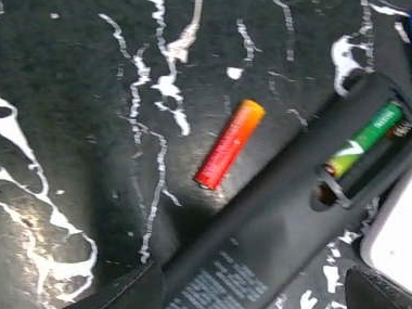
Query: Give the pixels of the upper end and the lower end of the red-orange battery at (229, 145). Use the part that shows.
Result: (255, 102) and (202, 187)
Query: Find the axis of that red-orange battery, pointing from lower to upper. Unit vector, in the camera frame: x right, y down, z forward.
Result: x=0.53, y=-0.84, z=0.09
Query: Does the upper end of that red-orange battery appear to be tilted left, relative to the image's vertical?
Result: no
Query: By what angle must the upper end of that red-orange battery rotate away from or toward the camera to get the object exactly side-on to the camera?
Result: turn it toward the camera by 8°
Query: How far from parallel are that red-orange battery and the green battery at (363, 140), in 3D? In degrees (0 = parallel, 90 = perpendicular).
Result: 16°
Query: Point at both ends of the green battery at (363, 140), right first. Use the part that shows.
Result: (399, 106) and (329, 173)
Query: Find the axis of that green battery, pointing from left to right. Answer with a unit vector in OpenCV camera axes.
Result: x=0.74, y=-0.66, z=0.13
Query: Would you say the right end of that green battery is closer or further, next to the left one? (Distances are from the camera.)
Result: further
